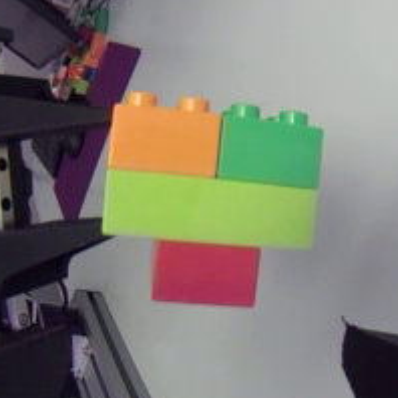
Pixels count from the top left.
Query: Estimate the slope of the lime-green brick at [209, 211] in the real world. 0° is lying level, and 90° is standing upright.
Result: 65 deg
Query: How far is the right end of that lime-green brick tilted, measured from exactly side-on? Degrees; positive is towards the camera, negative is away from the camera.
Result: -10
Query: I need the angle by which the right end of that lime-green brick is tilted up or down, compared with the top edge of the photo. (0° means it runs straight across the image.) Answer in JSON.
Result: {"direction": "down", "degrees": 5}
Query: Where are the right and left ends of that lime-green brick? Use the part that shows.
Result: [314, 220] and [104, 202]
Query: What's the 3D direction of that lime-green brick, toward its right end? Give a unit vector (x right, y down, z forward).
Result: (0.99, 0.09, 0.14)
